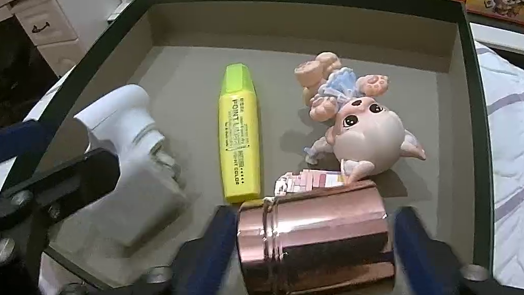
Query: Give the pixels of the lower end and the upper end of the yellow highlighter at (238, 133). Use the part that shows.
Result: (244, 202) and (235, 63)
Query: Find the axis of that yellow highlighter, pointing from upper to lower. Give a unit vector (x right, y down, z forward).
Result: [0.10, 0.85, -0.51]
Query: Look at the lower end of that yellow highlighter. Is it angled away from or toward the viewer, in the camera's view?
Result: toward
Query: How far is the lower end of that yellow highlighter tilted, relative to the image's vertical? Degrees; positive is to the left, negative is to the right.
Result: -4
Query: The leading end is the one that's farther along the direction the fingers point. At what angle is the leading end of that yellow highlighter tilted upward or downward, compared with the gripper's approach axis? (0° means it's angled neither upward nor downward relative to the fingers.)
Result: up by 43 degrees
